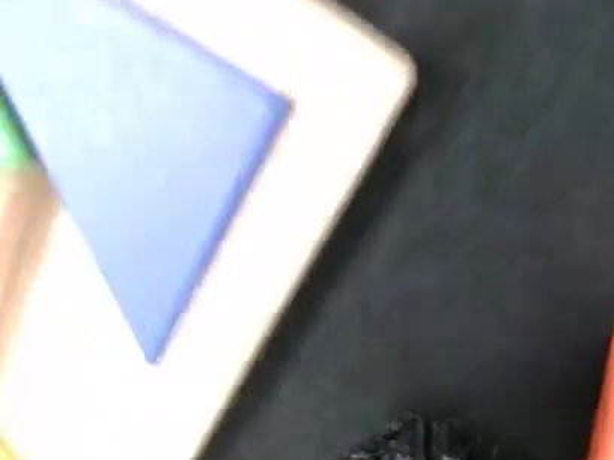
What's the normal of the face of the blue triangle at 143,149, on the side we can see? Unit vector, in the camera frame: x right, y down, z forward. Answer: (-0.22, 0.30, -0.93)
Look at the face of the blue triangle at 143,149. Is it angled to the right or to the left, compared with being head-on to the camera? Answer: left
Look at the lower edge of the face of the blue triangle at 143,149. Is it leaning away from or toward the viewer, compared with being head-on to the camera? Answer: away
